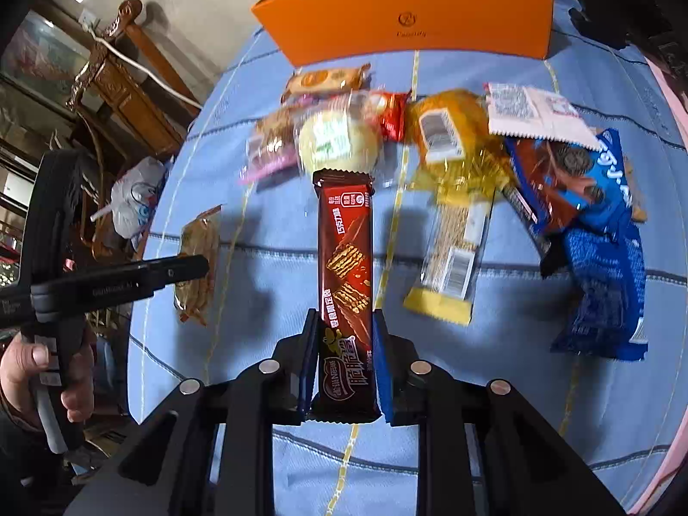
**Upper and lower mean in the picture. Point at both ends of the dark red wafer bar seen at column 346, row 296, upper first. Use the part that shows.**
column 345, row 169 and column 347, row 422

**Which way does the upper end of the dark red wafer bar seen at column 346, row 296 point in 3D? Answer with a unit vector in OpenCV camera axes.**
x=-0.01, y=-0.98, z=0.22

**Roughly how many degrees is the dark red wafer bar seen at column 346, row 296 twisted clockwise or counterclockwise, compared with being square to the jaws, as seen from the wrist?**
counterclockwise by 1°

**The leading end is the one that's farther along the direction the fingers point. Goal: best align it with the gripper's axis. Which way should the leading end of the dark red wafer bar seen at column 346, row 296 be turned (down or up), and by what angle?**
turn it down by 61°

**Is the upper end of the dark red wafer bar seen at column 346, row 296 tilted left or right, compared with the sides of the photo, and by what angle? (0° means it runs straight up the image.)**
left by 1°

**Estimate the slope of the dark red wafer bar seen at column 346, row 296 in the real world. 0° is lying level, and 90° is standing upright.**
1°

